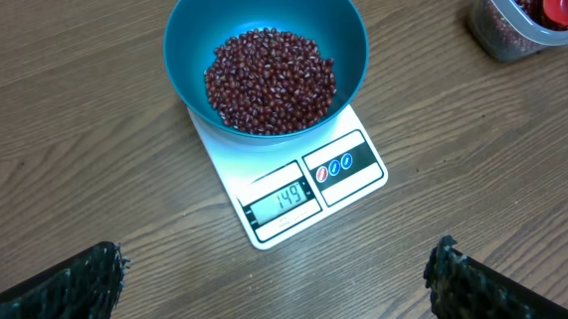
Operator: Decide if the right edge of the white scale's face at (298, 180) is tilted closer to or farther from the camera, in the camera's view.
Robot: farther
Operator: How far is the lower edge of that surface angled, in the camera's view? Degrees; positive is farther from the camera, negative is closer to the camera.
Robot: -5
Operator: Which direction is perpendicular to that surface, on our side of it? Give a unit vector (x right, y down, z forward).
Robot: (0.11, -0.15, -0.98)
